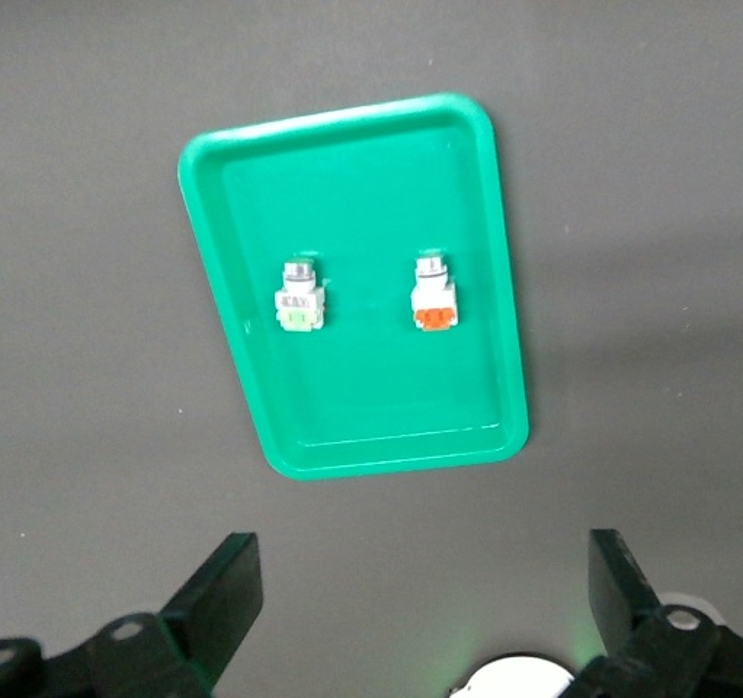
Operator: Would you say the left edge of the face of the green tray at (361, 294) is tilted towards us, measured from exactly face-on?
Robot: no
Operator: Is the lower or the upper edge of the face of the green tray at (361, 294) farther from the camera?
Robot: lower
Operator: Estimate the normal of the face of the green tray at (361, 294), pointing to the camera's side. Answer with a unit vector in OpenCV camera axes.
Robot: x=-0.20, y=0.36, z=-0.91
